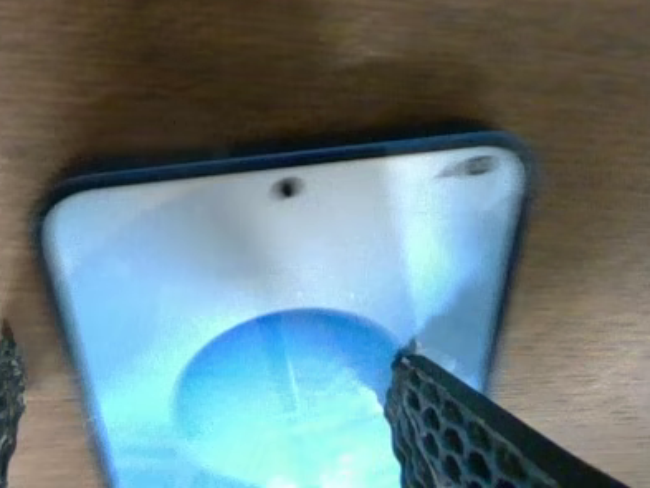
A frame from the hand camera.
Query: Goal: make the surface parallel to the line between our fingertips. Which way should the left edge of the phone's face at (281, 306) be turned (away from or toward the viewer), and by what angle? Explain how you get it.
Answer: Normal (right, down, forward): [0.26, 0.50, -0.82]
Line between the fingertips: [0.98, 0.00, 0.20]
Result: Turn it 5 degrees away from the viewer.
